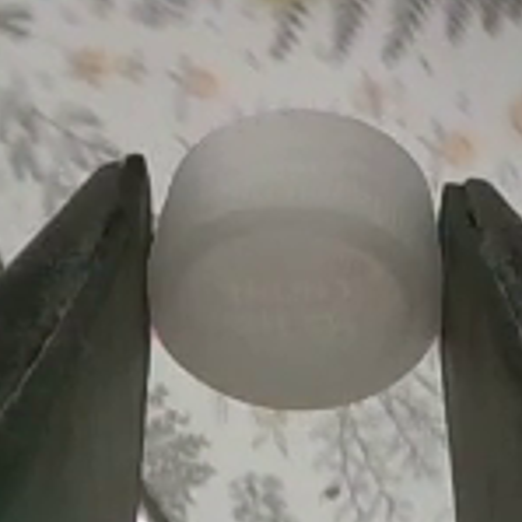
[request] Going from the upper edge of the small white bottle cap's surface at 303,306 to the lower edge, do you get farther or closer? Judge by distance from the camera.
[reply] farther
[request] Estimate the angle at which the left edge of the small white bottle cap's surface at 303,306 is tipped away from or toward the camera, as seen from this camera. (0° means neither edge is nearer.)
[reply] 1° away from the camera
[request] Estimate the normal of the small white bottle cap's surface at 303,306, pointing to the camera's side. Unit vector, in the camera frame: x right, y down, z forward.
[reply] [-0.04, 0.59, -0.80]
